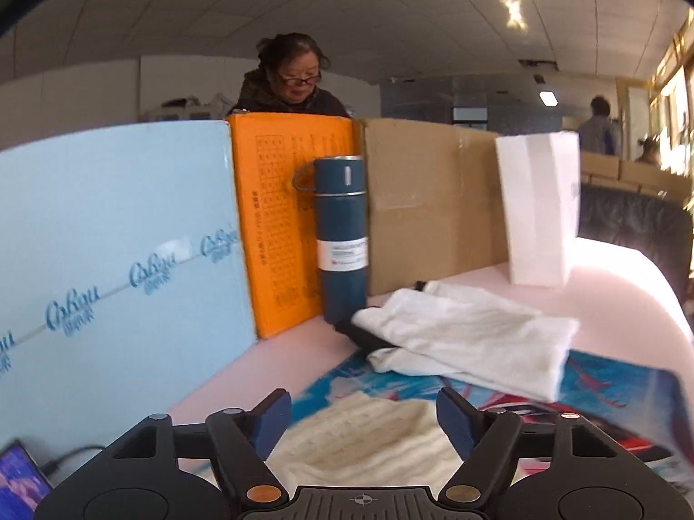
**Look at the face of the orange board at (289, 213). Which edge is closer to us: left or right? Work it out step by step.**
Normal (right, down, forward): (0.74, 0.12, -0.67)
Result: Left

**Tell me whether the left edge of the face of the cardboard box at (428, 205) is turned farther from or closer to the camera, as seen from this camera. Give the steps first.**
Normal (right, down, forward): (0.48, 0.20, -0.85)
Result: Closer

